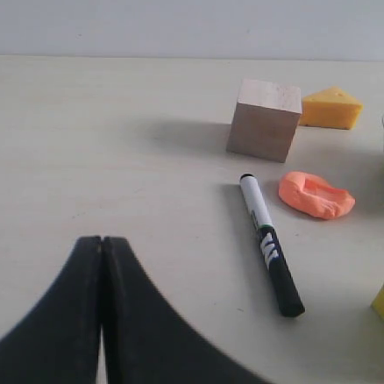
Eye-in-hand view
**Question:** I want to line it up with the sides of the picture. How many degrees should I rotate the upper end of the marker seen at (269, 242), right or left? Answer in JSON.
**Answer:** {"turn": "right", "degrees": 19}

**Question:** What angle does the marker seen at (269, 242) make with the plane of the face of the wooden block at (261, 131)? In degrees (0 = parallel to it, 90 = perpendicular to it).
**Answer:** 74 deg.

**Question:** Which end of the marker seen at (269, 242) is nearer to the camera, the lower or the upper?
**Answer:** Lower.

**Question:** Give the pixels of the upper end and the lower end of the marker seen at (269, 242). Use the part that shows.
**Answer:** (245, 174) and (294, 317)

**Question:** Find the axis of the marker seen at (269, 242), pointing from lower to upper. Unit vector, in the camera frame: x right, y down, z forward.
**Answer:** [-0.10, -0.65, 0.75]

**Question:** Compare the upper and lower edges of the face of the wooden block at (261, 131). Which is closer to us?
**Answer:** Upper.

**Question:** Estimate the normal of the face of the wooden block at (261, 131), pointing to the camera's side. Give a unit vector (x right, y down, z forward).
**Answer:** [-0.17, 0.62, -0.77]

